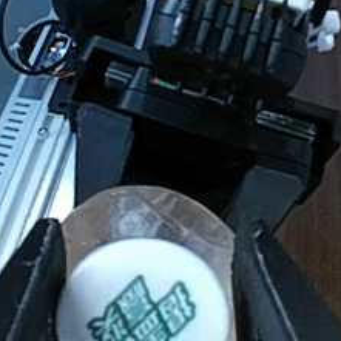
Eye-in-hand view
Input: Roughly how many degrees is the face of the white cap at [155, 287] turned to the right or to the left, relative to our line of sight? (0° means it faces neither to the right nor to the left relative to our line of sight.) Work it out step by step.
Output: Normal (right, down, forward): [-0.03, -0.32, -0.95]
Result: 3° left
